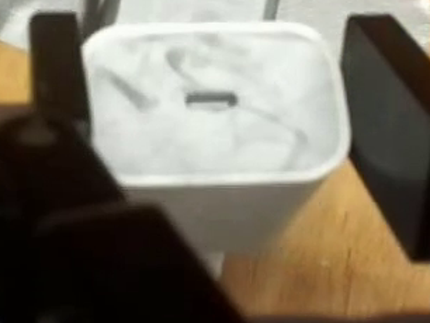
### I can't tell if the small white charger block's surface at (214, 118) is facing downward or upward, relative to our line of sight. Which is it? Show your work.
Normal (right, down, forward): (0.07, -0.32, -0.95)
Result: Up.

